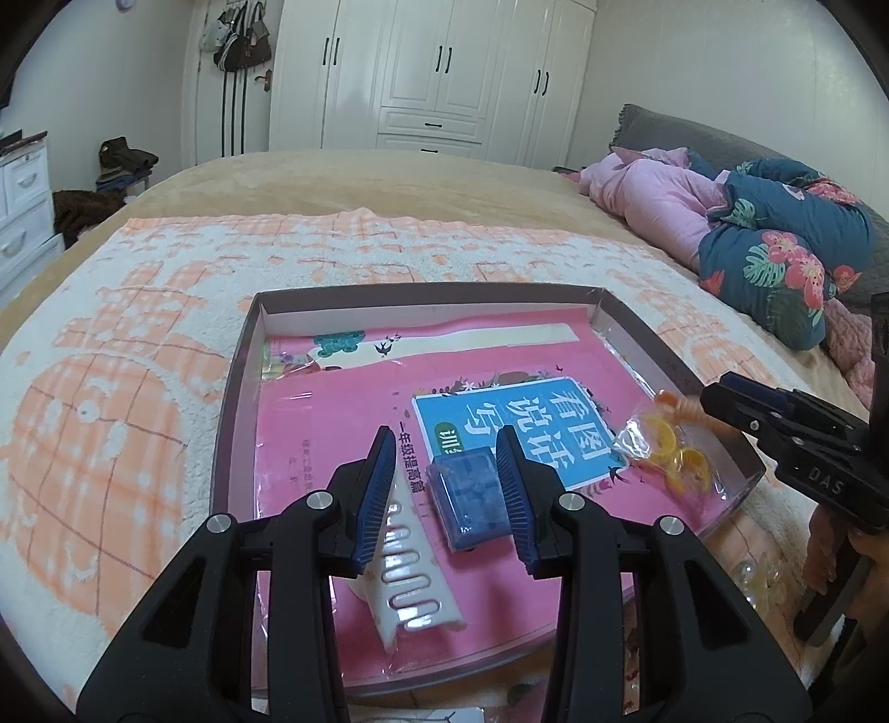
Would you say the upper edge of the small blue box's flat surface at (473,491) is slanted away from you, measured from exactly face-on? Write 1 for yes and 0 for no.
1
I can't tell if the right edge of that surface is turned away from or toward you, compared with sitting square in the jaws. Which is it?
away
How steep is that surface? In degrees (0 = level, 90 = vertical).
2°
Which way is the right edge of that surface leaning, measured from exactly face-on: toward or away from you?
away
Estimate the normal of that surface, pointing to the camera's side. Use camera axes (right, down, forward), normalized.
x=0.16, y=-0.72, z=-0.67
